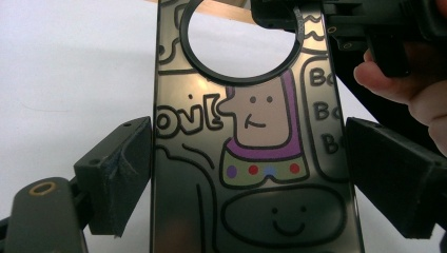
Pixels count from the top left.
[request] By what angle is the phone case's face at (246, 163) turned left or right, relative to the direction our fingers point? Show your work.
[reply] Normal (right, down, forward): x=-0.03, y=-0.22, z=-0.97
Fingers: x=0.00, y=-0.32, z=0.95
Result: 2 deg left
